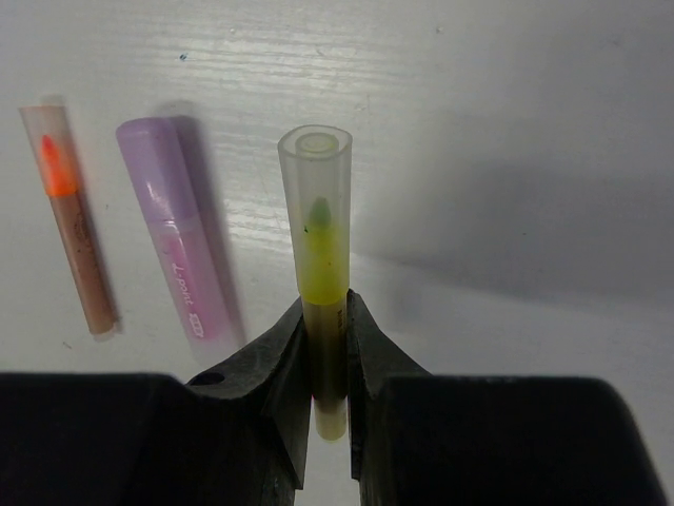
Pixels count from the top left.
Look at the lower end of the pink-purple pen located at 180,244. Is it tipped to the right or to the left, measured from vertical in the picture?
Right.
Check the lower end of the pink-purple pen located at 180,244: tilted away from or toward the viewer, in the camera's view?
Away.
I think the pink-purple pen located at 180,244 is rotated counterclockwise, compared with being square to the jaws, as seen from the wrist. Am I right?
Yes.
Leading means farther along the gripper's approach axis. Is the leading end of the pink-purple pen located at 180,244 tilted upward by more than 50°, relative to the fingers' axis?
Yes.
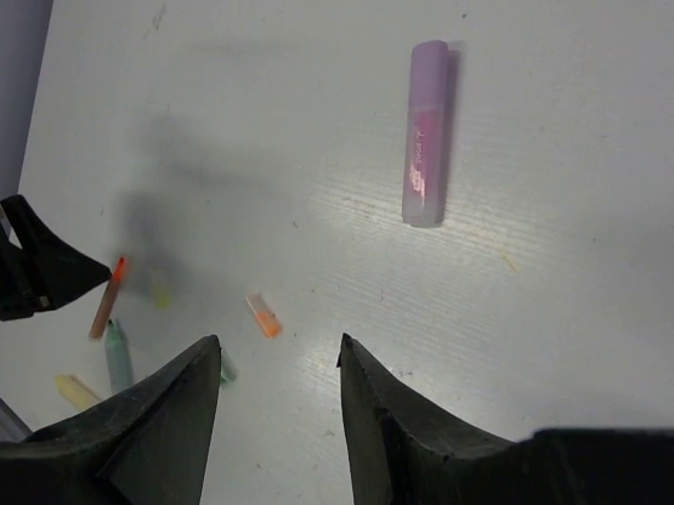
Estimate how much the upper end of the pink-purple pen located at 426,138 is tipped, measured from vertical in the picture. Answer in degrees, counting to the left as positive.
-3
